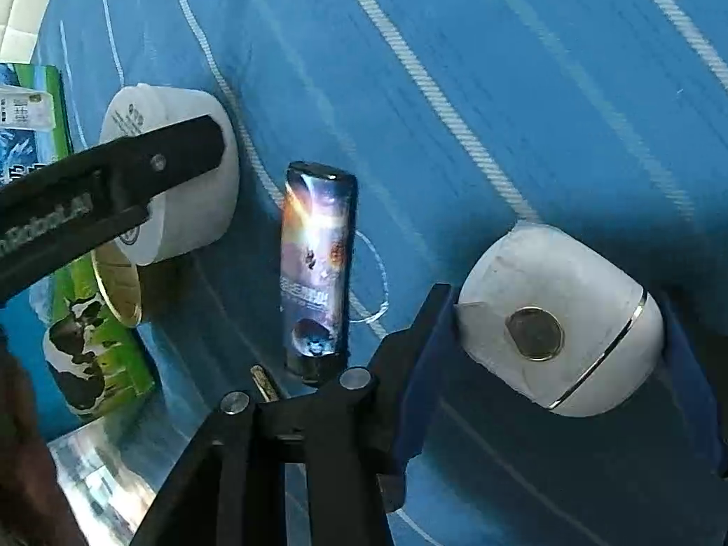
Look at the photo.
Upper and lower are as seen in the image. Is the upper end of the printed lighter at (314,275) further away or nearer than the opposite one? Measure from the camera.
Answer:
Nearer.
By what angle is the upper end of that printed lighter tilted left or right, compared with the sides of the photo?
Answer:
Right by 1 deg.
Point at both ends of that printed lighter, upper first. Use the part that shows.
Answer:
(322,164) and (317,385)
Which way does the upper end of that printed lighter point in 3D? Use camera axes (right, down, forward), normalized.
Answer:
(0.08, -0.93, -0.37)
